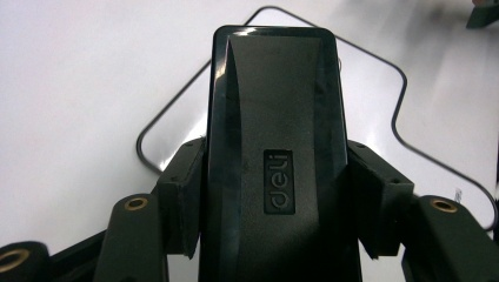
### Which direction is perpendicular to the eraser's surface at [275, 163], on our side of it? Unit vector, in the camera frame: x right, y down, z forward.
(0.06, -0.31, -0.95)

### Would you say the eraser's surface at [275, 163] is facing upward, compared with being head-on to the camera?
yes

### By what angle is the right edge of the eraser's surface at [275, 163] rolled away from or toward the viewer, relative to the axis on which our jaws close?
away by 4°

